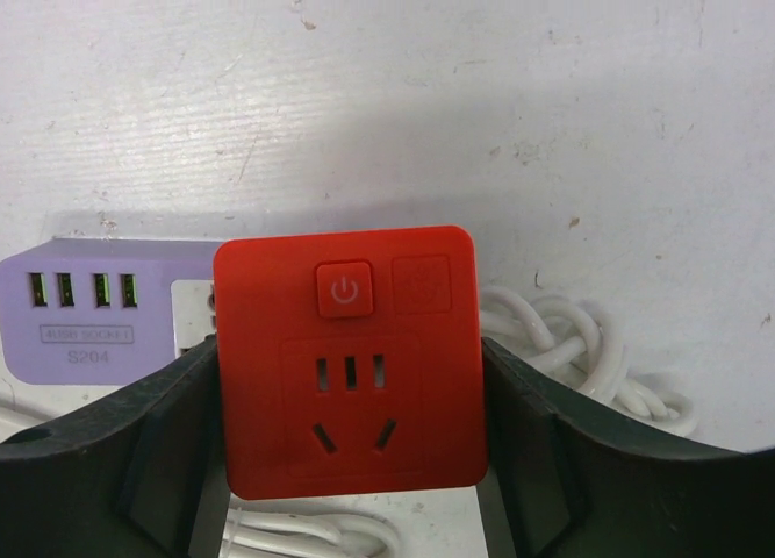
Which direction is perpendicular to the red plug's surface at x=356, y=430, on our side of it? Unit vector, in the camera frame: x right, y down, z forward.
x=0.05, y=0.04, z=-1.00
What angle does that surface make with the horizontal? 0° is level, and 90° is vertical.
13 deg.
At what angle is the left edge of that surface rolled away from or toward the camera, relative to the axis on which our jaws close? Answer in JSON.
{"direction": "none", "degrees": 0}
